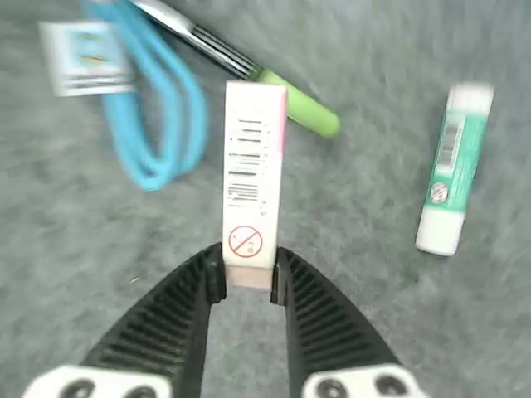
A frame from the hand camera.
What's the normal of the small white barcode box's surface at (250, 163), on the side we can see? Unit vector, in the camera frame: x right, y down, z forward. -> (-0.03, 0.26, -0.97)
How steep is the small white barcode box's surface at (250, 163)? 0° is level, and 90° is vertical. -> 10°
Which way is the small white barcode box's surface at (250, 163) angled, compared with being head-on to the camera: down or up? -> down
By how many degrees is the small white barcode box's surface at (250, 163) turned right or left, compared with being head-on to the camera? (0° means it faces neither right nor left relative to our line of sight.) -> left by 4°
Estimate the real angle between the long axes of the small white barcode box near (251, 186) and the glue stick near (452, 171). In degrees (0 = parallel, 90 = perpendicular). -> 8°
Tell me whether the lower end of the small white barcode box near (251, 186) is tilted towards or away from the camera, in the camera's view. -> away from the camera
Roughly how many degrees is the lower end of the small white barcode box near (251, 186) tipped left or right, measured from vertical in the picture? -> left by 3°
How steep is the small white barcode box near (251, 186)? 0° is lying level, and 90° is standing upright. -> 9°
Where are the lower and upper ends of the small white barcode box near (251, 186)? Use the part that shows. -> (247, 287) and (256, 82)
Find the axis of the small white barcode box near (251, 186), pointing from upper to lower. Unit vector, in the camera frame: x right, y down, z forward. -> (-0.05, 0.96, 0.28)
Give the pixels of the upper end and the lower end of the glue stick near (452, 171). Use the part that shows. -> (472, 83) and (433, 253)
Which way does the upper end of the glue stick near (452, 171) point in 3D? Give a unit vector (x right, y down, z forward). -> (0.14, -0.98, -0.17)
